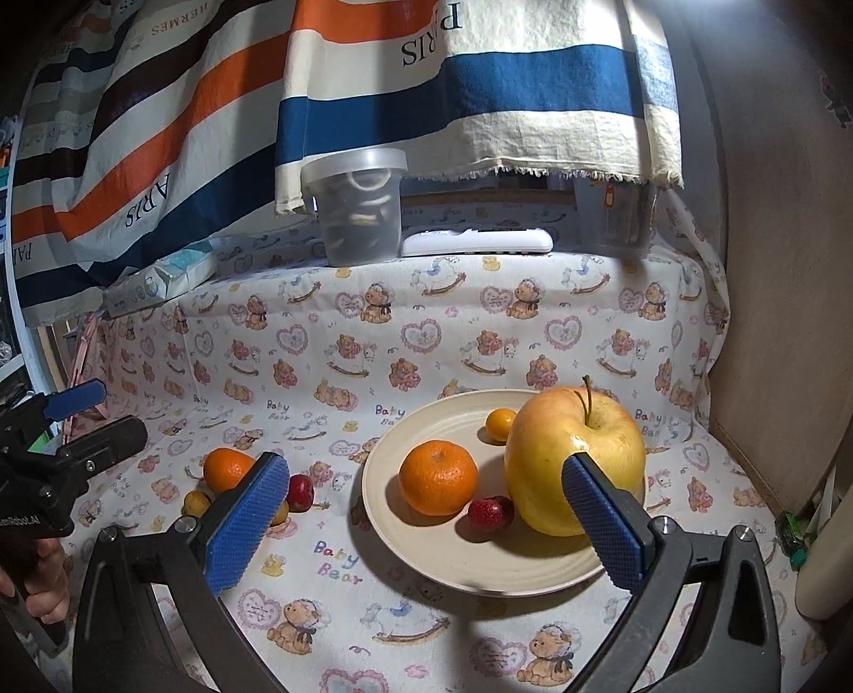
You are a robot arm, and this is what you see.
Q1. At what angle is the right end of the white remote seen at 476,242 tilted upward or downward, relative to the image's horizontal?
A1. Up by 2°.

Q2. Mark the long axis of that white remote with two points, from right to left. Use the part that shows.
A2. 553,242 and 400,246

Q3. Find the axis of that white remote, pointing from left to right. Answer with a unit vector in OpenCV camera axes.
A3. (0.96, 0.02, -0.28)

